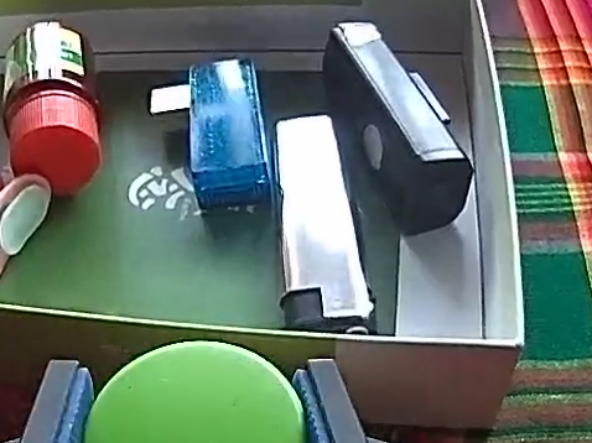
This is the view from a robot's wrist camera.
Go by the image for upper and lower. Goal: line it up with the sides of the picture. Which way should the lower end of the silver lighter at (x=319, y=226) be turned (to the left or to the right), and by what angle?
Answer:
turn it 6° left
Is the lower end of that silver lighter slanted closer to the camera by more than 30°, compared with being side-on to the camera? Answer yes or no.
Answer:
yes
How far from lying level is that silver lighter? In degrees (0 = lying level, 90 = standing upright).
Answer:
0°
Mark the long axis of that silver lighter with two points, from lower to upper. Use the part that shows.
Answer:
(x=330, y=336) and (x=306, y=115)
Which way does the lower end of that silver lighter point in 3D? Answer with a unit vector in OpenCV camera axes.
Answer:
x=0.06, y=0.73, z=-0.68
